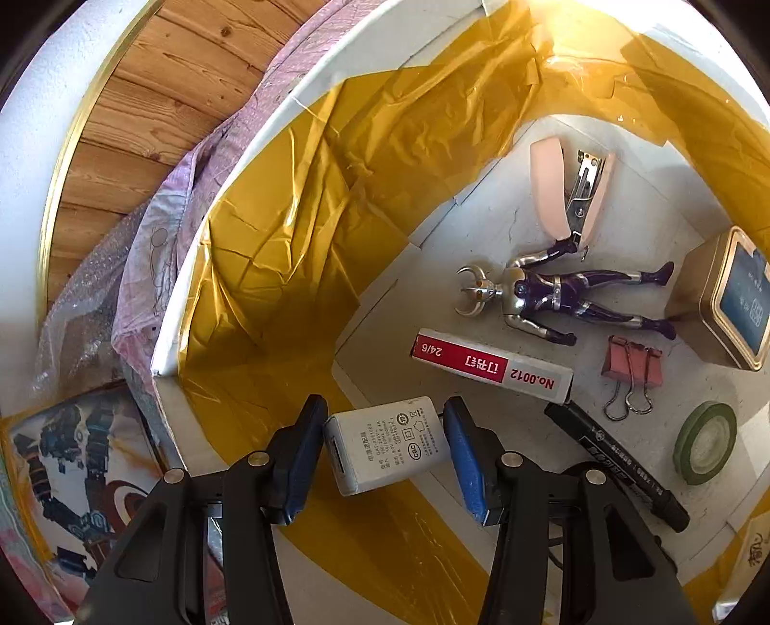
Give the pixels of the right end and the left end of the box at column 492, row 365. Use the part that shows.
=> column 569, row 388 and column 414, row 342
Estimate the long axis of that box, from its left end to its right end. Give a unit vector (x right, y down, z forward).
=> (0.86, 0.23, -0.46)
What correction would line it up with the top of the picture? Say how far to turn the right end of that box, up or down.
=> turn it 17 deg up
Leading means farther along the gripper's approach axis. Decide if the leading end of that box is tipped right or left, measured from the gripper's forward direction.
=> left
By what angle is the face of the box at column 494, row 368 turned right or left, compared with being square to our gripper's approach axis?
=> 29 deg left
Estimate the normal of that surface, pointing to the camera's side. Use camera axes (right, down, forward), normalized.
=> (-0.47, -0.05, -0.88)
